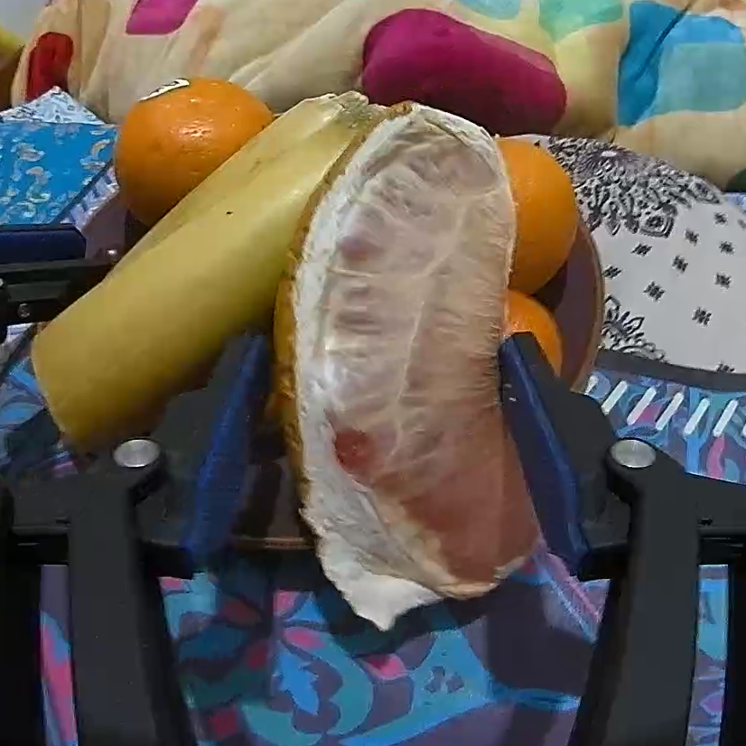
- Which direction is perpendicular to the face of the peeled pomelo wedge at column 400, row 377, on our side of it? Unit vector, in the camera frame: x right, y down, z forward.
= x=0.30, y=-0.01, z=-0.95
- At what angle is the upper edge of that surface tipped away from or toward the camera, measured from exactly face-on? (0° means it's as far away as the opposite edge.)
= 0 deg.
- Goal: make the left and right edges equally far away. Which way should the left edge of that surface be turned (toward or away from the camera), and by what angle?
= Turn it 20 deg away from the camera.
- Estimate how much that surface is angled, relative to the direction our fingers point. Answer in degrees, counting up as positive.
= 32
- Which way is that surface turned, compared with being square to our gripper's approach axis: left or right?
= Right.
